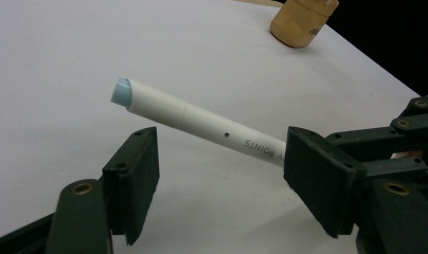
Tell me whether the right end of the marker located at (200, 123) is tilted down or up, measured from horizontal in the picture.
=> Down
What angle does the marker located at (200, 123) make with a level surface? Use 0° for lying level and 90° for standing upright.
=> 7°
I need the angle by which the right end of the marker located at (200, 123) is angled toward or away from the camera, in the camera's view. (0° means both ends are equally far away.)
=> 19° away from the camera
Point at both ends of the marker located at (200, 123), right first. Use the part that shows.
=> (287, 155) and (113, 91)
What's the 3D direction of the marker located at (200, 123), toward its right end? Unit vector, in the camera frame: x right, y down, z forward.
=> x=0.88, y=0.33, z=0.34
